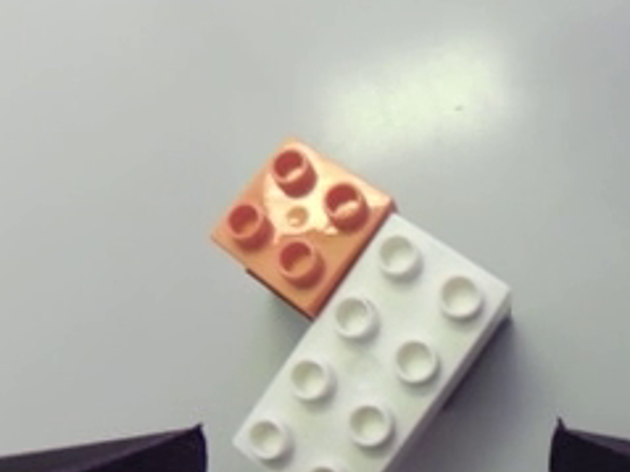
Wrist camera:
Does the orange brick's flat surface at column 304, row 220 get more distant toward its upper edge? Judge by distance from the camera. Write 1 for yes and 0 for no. 1
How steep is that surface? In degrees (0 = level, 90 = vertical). 5 degrees
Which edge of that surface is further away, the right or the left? left
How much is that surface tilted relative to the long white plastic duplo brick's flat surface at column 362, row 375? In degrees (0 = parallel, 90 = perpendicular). 1 degree
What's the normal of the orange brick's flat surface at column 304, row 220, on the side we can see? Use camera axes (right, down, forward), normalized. (-0.22, -0.28, -0.93)
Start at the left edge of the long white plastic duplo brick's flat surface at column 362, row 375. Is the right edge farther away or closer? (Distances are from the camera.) closer
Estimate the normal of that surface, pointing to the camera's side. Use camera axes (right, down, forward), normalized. (-0.24, -0.26, -0.94)
